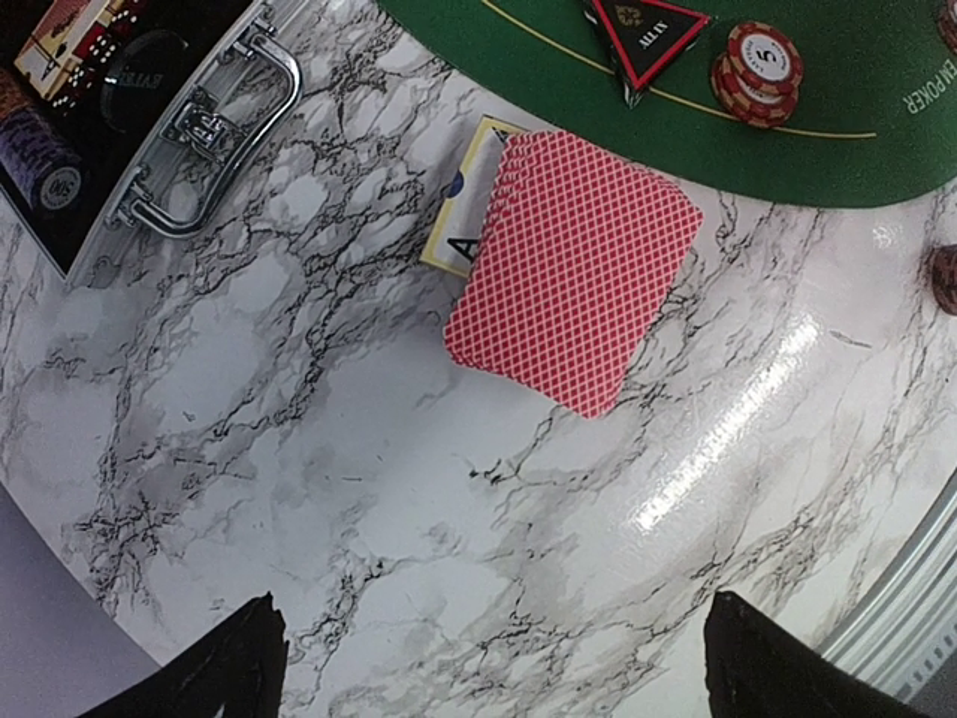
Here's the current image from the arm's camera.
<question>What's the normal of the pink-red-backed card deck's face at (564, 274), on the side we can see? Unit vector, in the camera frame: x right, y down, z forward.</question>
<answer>(-0.09, 0.07, -0.99)</answer>
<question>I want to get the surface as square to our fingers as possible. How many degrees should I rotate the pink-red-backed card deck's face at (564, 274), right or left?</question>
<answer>turn it 3 degrees right</answer>
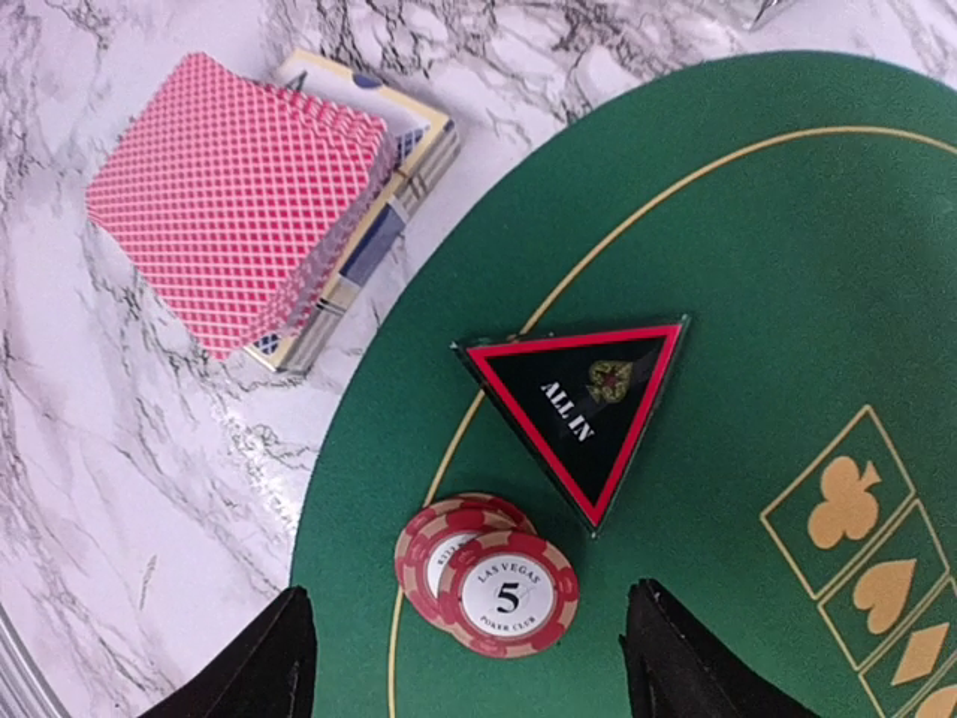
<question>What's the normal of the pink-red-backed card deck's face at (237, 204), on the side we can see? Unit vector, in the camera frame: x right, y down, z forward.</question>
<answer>(-0.08, -0.06, -1.00)</answer>
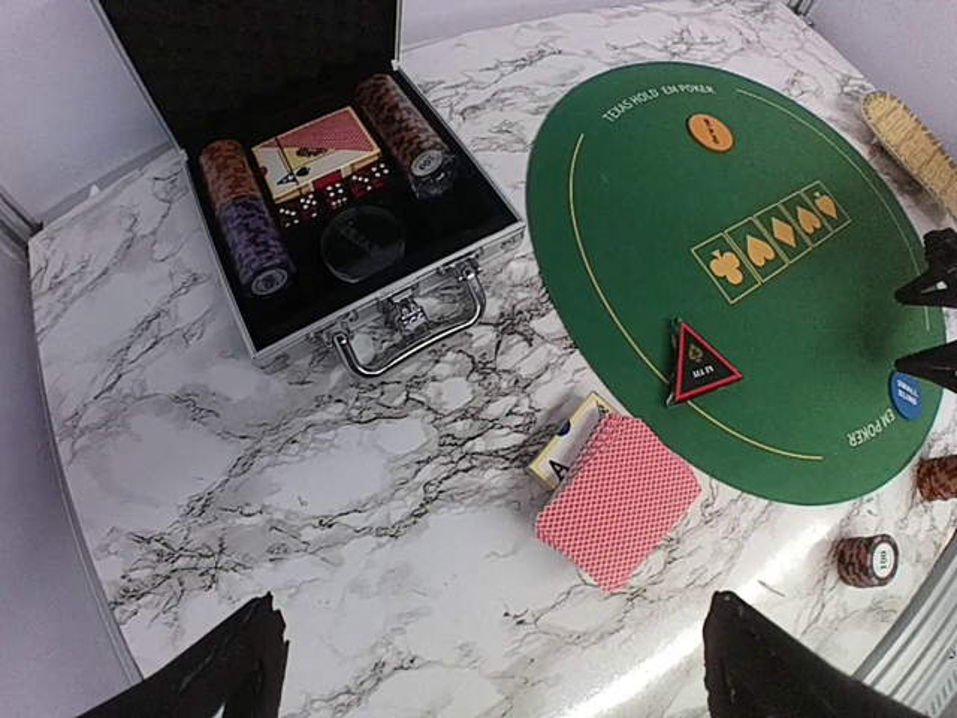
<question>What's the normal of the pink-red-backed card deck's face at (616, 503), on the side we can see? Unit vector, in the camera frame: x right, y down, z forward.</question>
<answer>(0.06, -0.34, -0.94)</answer>
